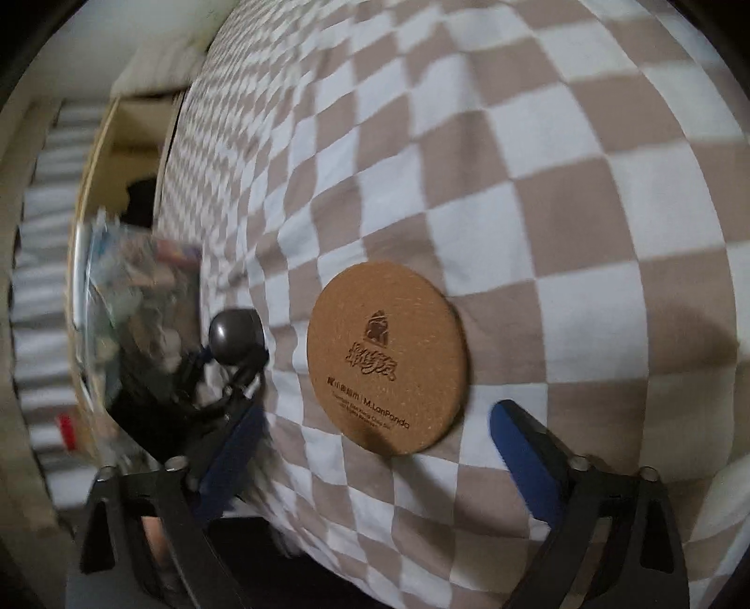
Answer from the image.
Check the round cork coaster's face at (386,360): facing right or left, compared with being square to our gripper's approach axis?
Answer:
left
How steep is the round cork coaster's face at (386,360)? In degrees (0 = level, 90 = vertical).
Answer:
2°
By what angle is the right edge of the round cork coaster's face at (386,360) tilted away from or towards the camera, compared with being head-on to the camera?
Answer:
towards the camera by 40°
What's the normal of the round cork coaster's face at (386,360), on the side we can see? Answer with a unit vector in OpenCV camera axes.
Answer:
(-0.66, 0.00, -0.75)
